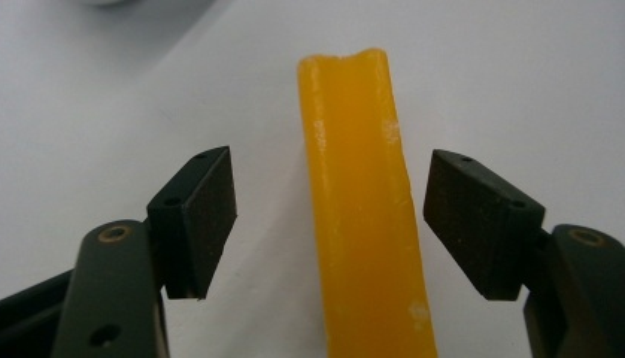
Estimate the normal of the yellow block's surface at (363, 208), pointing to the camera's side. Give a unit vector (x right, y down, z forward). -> (-0.07, -0.19, -0.98)
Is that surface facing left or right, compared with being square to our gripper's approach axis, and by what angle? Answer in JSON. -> {"direction": "left", "degrees": 5}
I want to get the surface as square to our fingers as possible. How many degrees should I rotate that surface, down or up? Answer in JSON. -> {"turn": "down", "degrees": 28}
